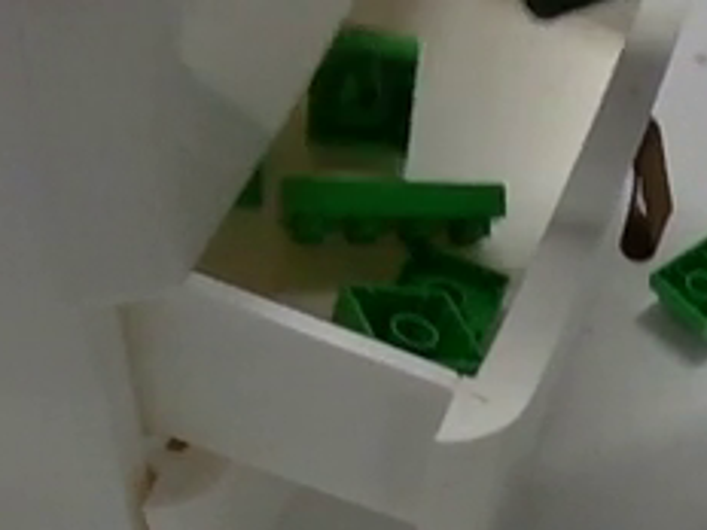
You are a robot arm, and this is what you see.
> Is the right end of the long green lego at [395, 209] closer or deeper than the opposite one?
deeper
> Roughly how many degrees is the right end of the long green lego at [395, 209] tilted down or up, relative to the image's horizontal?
down by 3°
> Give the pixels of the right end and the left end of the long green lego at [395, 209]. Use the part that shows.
[507, 215] and [280, 204]
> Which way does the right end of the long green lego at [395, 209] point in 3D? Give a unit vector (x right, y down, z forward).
(0.99, 0.00, 0.11)
